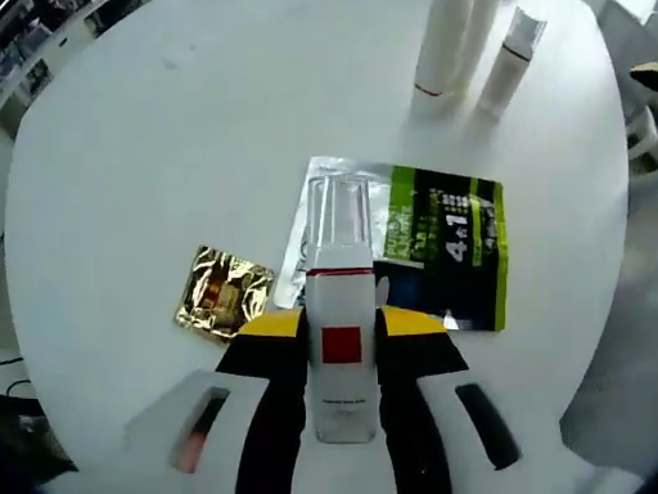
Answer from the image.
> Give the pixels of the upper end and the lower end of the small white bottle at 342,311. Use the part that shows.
339,175 and 343,443
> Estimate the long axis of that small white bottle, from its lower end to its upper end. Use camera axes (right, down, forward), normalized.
(-0.01, -0.98, 0.20)
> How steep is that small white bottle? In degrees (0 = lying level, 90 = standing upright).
5°.
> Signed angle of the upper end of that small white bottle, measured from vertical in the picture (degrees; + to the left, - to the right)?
1
